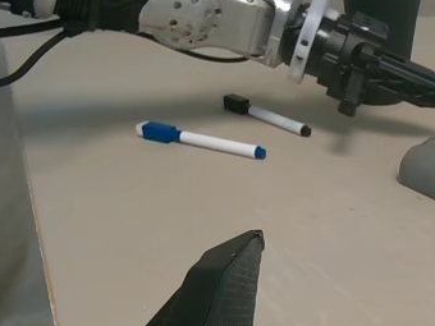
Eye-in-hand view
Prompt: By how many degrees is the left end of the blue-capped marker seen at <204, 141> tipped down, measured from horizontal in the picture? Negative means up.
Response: -11

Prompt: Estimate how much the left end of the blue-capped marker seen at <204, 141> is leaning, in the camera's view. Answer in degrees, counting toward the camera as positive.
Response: -33

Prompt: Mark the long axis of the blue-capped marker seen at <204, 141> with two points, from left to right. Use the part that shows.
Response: <137, 127> and <266, 154>

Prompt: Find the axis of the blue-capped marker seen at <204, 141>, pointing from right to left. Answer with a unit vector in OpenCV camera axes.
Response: x=-0.85, y=-0.18, z=0.50

